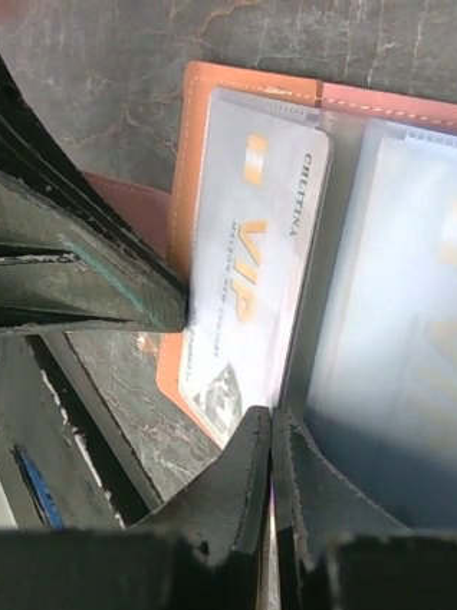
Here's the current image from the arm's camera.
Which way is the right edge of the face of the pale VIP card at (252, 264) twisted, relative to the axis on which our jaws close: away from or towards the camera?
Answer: Towards
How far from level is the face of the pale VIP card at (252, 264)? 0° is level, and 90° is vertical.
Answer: 3 degrees
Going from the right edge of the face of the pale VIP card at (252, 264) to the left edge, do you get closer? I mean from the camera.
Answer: No
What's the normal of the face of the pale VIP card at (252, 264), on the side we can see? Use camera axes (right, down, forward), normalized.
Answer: (-0.85, 0.03, -0.52)
